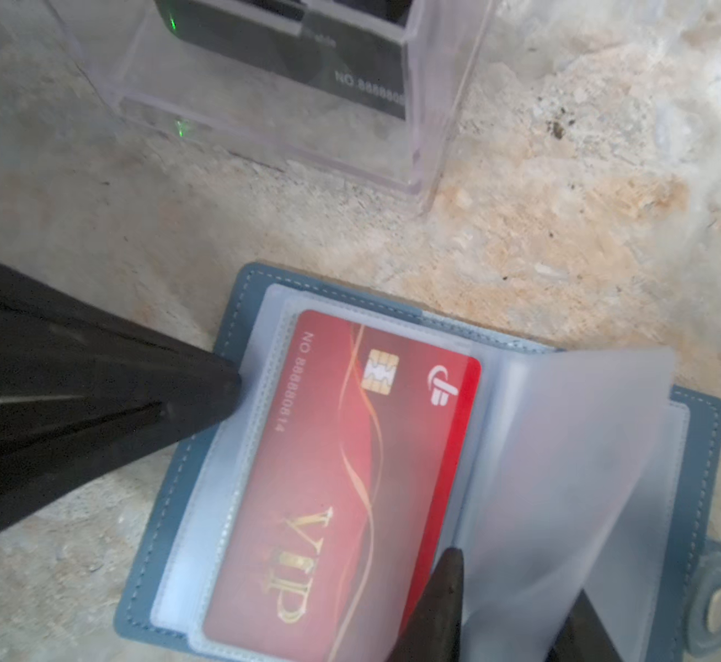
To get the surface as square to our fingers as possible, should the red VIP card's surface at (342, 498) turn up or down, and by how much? turn it 32 degrees down
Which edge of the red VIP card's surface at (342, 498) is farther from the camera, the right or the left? the left edge
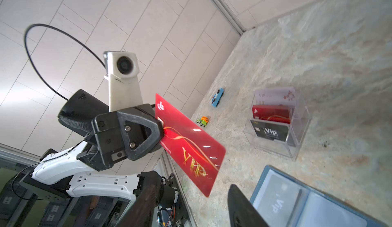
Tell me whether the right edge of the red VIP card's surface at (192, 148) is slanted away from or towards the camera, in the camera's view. towards the camera
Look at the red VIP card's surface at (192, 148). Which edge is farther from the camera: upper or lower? the lower edge
